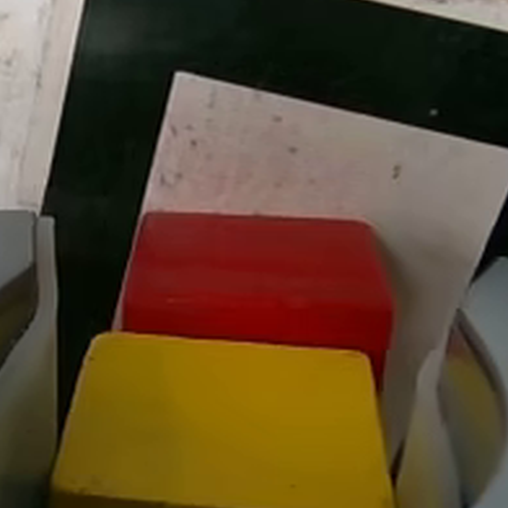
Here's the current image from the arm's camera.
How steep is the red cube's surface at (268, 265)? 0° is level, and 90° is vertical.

89°

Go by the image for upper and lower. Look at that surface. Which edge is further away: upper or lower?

upper

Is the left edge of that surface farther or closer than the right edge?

closer

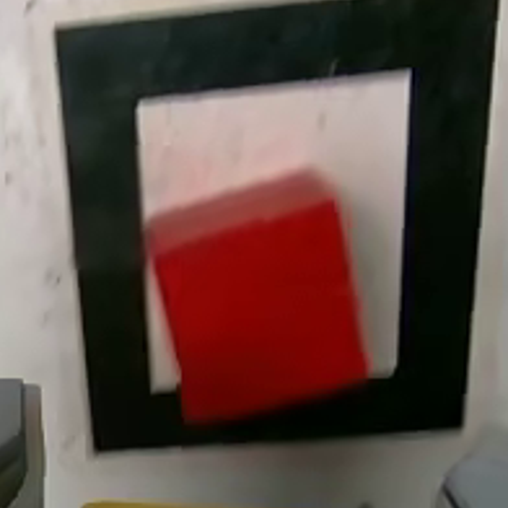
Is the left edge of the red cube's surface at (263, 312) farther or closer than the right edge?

closer

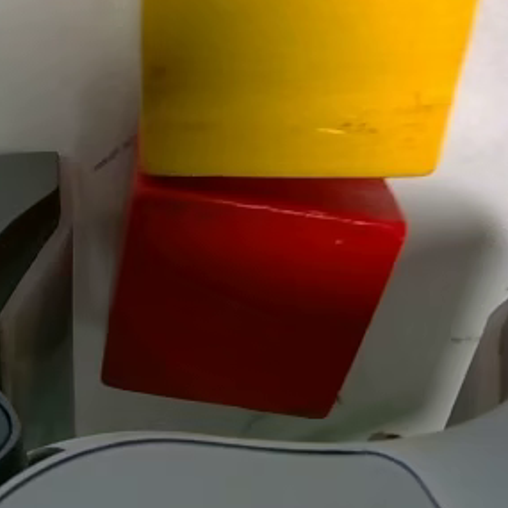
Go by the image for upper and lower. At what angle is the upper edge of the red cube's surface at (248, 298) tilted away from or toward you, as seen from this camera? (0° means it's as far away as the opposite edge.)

34° toward

